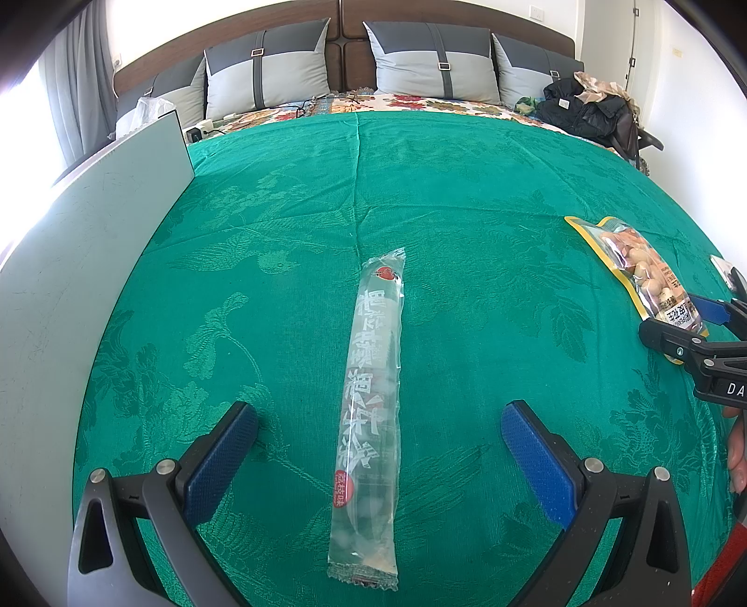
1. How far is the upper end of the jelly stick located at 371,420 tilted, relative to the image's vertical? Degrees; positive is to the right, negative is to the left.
4
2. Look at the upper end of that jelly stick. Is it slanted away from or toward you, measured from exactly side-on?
away from me
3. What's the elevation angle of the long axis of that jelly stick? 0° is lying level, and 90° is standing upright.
2°
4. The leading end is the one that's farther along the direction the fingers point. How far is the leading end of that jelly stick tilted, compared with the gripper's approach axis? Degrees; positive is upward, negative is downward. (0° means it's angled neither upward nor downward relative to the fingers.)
41
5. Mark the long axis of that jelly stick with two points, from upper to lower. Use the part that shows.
383,247 and 358,588
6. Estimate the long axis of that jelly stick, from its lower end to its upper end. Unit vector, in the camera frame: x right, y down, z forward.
(0.07, -0.79, 0.61)
